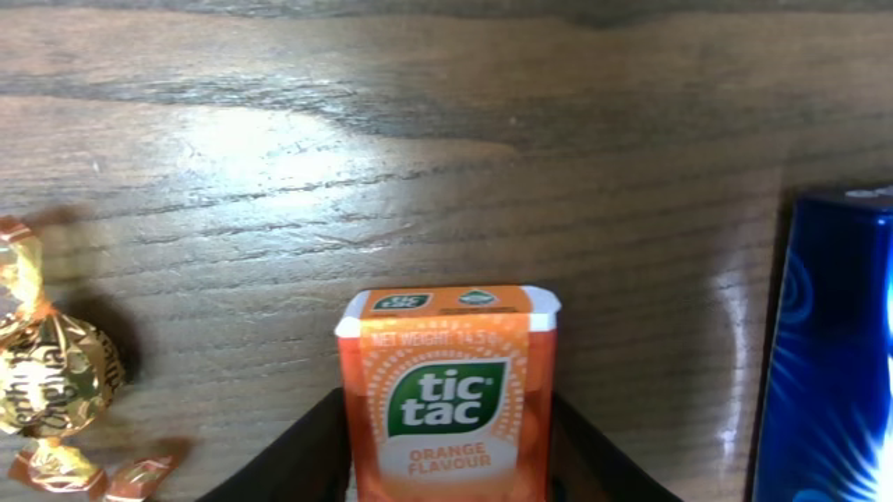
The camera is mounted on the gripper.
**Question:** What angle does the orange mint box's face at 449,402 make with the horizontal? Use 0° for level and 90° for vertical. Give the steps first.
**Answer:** Normal (right, down, forward): [0.03, 0.21, -0.98]
Up: [0.05, 0.24, -0.97]
Result: 2°

